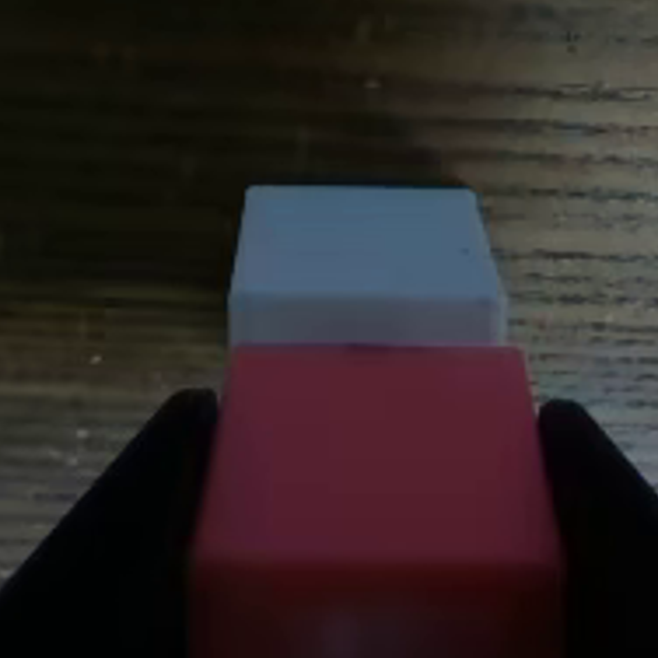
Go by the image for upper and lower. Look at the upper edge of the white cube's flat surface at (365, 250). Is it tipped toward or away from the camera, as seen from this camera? Away from the camera
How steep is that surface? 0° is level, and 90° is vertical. 86°
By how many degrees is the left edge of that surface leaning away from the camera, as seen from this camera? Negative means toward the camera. -5
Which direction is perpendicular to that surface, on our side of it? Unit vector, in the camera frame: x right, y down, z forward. x=0.03, y=-0.84, z=-0.54
